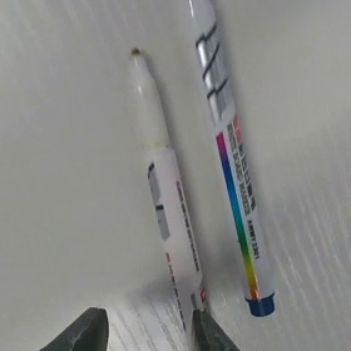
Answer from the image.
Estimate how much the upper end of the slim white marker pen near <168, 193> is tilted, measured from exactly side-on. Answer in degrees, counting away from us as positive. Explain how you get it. Ends: upper <136, 49>; lower <199, 329>
Axis, lower to upper (right, down, forward): x=-0.22, y=-0.97, z=-0.07
Result: -7
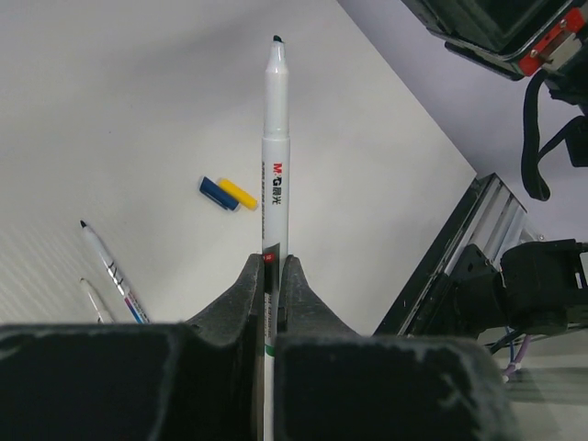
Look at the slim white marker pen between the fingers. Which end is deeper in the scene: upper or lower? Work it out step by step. Ends: upper <279, 36>; lower <271, 356>
Axis, lower to upper (right, down, forward): x=0.04, y=-0.95, z=-0.30
Result: Lower
